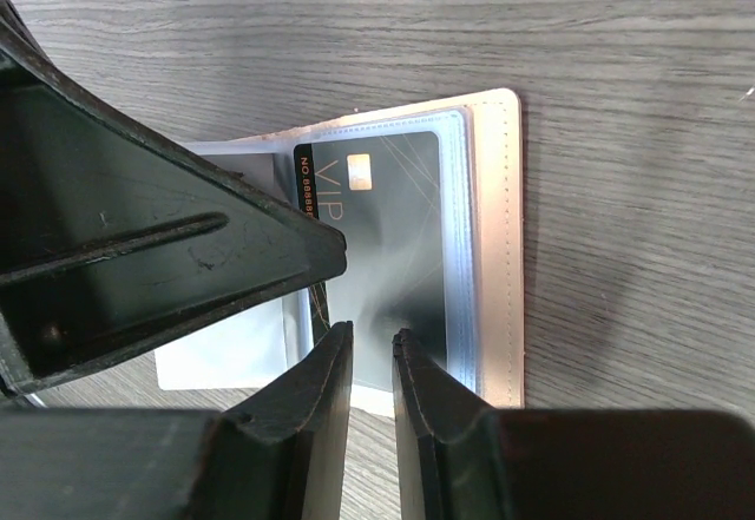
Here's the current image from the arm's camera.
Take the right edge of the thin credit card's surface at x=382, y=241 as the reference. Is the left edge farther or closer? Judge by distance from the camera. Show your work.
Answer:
Normal (right, down, forward): x=-0.50, y=0.19, z=-0.85
Result: Farther.
